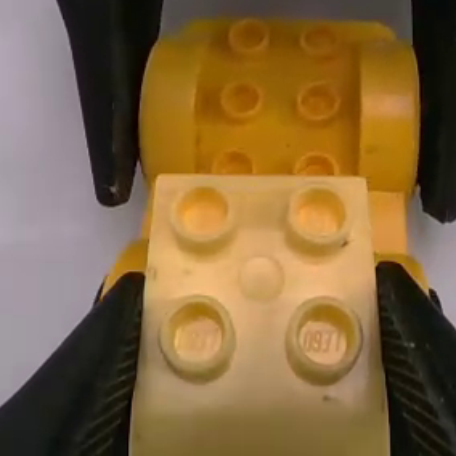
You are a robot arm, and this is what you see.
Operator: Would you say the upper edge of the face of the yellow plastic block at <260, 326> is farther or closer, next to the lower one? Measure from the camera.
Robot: Farther
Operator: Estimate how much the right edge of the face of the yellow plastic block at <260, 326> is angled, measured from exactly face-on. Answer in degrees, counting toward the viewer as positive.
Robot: 0
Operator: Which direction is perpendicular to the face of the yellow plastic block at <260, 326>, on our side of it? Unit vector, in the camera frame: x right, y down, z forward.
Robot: [-0.05, -0.34, -0.94]
